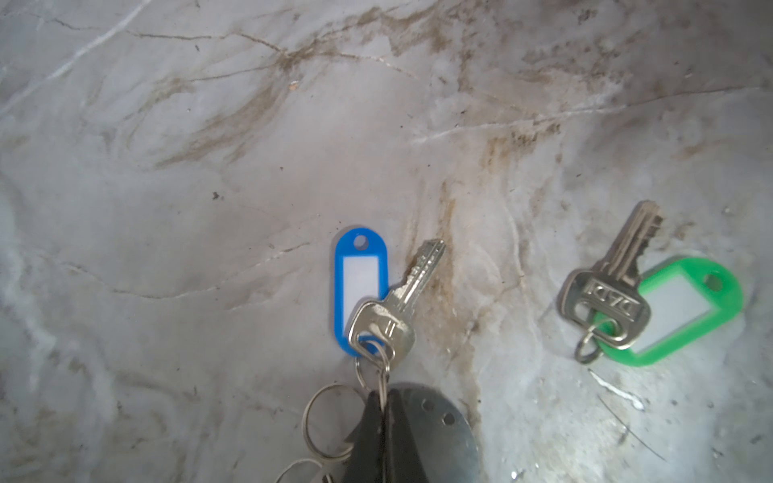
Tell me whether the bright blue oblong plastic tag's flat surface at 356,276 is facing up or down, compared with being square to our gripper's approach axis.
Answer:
Up
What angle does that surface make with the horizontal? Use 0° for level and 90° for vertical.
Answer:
4°
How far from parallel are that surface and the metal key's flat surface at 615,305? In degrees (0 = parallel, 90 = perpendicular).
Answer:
13°
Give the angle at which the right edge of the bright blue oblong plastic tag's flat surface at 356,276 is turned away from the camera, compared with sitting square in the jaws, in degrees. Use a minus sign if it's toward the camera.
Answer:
-5
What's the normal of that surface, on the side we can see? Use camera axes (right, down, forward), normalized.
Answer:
x=-0.05, y=-0.22, z=-0.97
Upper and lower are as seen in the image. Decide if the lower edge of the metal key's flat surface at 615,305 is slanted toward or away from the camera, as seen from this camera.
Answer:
Toward the camera
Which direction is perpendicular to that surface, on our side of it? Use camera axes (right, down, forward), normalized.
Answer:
x=-0.25, y=-0.32, z=-0.91
